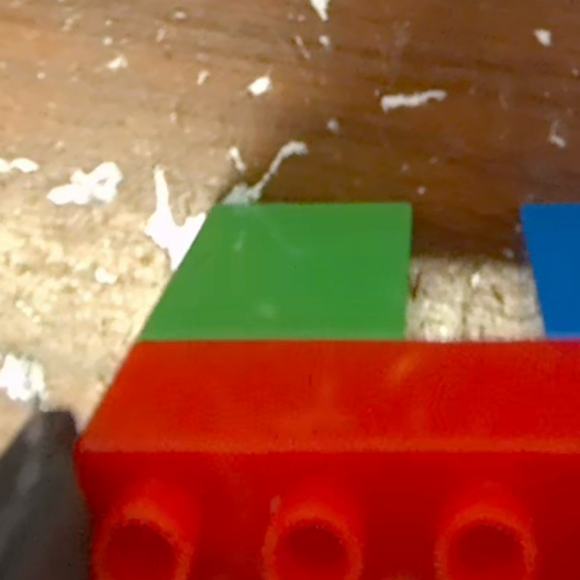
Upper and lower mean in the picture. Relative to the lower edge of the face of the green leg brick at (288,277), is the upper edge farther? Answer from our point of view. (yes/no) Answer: yes
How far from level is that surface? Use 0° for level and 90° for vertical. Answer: 88°
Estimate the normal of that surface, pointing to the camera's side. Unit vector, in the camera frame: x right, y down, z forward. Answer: [-0.02, -0.89, -0.46]
